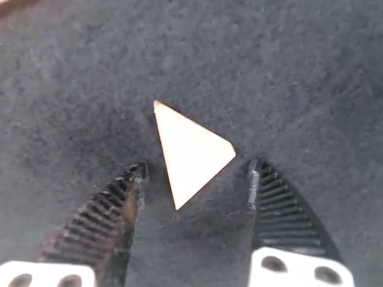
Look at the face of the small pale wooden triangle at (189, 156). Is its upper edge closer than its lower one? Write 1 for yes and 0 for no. 1
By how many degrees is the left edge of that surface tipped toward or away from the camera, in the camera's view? Toward by 3 deg.
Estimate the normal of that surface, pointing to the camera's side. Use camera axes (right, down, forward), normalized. x=0.06, y=0.50, z=-0.86
